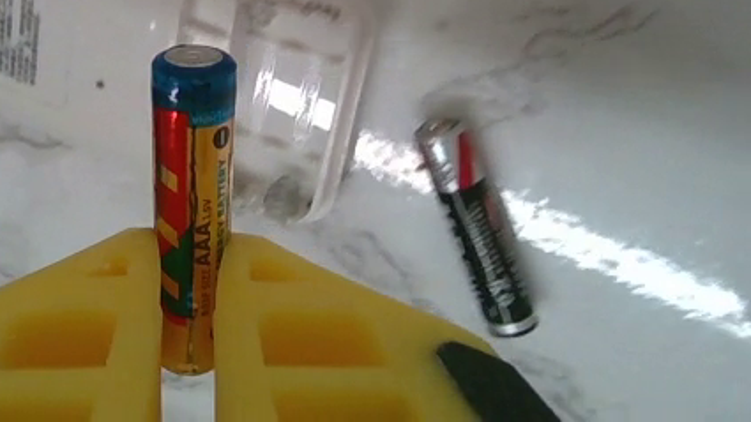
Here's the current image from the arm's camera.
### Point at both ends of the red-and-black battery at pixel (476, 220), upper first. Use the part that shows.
(437, 116) and (520, 335)

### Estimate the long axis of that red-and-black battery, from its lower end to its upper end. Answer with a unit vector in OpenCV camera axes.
x=-0.31, y=-0.89, z=-0.32

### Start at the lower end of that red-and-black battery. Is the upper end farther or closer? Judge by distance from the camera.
closer

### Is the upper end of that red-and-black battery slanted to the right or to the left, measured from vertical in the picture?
left

